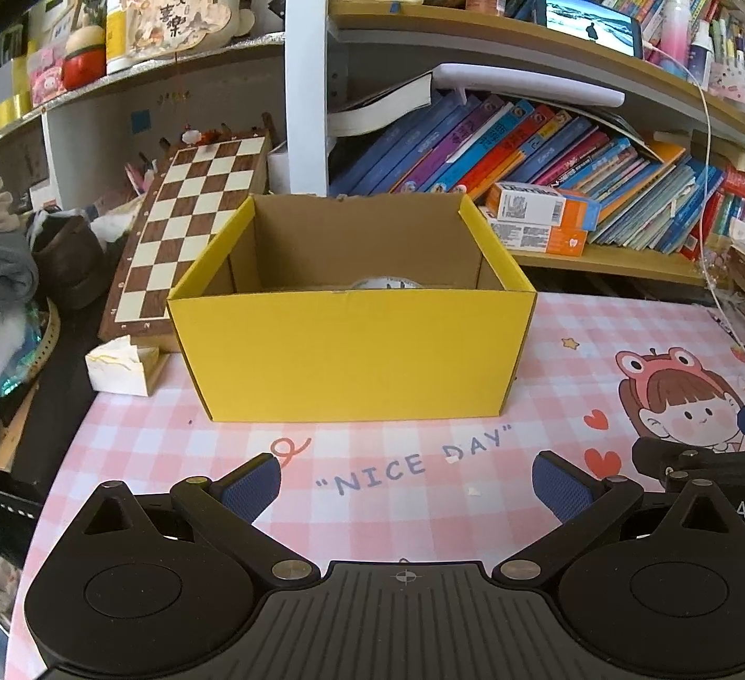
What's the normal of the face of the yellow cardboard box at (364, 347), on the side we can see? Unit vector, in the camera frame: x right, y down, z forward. [0.02, 0.62, -0.78]
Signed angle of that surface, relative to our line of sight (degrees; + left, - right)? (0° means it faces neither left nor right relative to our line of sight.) 0
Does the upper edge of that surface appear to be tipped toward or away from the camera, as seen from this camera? Toward.
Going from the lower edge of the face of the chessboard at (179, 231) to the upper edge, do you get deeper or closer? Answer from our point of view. Deeper.
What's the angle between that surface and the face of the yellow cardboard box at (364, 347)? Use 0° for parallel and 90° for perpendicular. 61°.
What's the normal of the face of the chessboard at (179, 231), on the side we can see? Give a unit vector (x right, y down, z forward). [-0.01, -0.39, -0.92]
